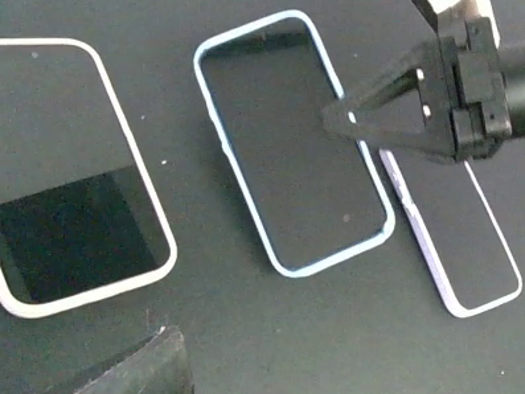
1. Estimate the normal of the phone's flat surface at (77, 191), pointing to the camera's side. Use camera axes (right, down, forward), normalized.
[0.34, -0.44, -0.83]
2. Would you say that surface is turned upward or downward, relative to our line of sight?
up
